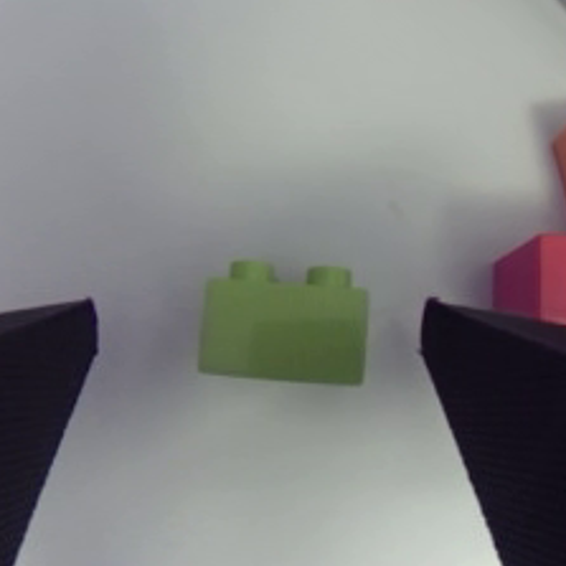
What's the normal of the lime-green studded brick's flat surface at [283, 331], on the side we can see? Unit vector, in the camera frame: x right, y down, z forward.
x=-0.04, y=-0.13, z=-0.99
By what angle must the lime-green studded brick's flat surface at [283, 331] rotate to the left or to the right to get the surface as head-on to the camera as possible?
Turn it to the right by 3 deg.
